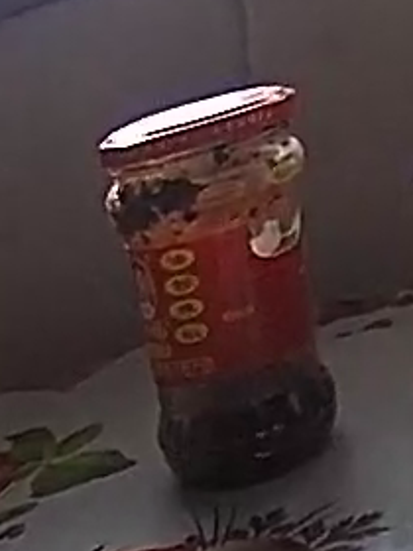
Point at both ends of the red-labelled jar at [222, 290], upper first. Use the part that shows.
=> [192, 101] and [262, 480]
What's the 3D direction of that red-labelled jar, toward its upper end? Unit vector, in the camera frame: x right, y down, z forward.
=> [-0.24, -0.94, -0.23]
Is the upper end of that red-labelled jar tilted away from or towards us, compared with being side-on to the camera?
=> towards
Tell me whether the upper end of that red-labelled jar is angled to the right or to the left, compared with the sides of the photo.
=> left
